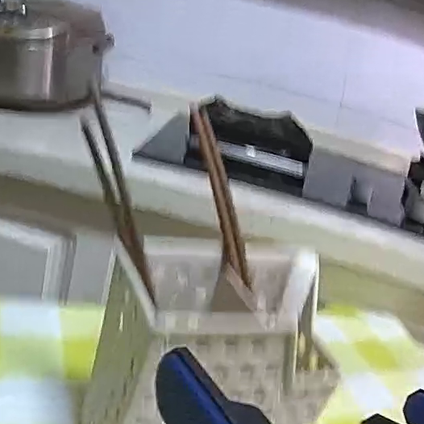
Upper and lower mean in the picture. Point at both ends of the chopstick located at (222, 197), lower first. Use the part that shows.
(242, 292) and (196, 104)
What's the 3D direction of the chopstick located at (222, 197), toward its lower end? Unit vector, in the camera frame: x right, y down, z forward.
x=0.25, y=0.97, z=0.03
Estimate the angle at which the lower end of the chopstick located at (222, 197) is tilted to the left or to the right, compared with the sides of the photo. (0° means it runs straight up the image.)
14° to the right
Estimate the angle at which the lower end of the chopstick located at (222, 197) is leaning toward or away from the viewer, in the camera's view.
0°
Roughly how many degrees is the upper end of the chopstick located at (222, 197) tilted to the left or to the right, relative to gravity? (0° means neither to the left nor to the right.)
29° to the left
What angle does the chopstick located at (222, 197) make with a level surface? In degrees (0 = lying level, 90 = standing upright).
58°
